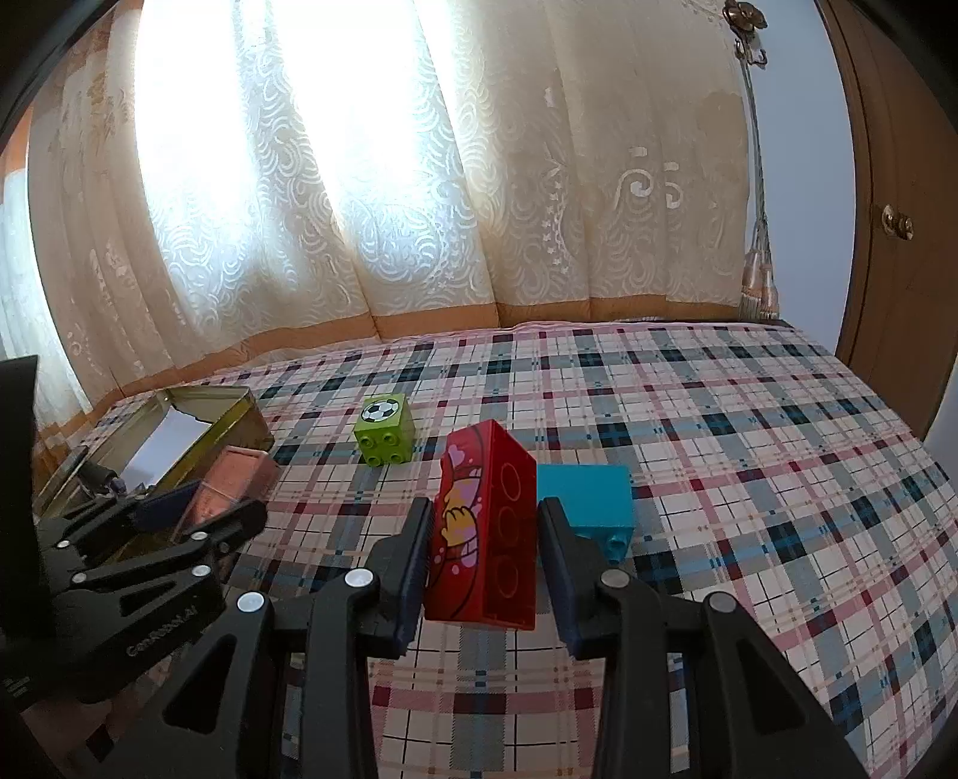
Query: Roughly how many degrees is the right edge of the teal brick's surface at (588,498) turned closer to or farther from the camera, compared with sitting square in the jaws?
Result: Closer by 6°
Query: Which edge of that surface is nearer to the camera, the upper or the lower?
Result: Lower
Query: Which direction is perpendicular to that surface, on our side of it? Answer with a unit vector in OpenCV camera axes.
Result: [-0.11, -0.83, -0.54]
